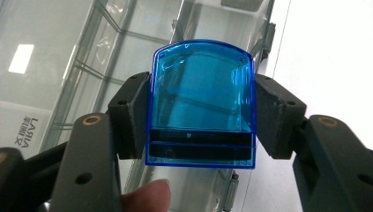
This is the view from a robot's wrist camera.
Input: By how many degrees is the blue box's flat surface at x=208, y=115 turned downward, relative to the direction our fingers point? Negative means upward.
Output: -27
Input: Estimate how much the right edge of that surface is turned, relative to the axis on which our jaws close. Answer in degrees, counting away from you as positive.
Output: 1
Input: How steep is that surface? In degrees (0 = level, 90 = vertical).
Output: 5°.
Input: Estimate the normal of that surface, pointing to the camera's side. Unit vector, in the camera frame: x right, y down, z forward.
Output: [0.03, -0.16, -0.99]
